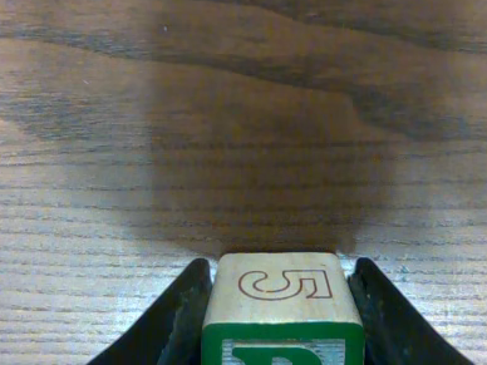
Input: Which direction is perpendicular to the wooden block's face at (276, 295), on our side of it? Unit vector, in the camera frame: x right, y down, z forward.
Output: x=-0.04, y=-0.96, z=-0.28
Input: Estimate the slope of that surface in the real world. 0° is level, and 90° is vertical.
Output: 88 degrees
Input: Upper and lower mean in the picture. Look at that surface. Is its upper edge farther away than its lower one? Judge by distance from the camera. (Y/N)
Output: Y
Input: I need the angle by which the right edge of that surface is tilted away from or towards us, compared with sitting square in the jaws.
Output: 2 degrees towards
